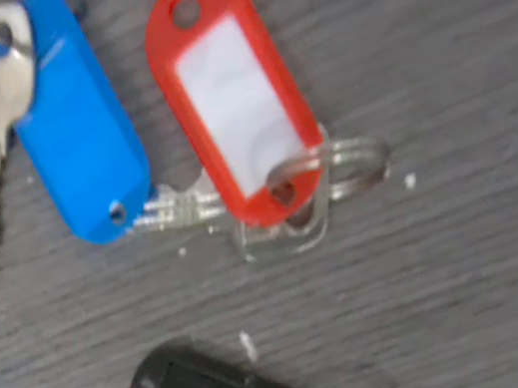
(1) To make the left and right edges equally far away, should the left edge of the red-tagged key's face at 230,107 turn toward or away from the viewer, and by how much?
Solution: Turn it 6 degrees toward the viewer
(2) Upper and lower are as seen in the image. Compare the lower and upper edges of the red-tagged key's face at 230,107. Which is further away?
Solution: The upper edge
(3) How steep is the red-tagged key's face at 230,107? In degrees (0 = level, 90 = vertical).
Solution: 1 degree
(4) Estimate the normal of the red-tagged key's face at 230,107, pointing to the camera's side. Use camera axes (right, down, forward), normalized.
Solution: (-0.05, -0.23, -0.97)
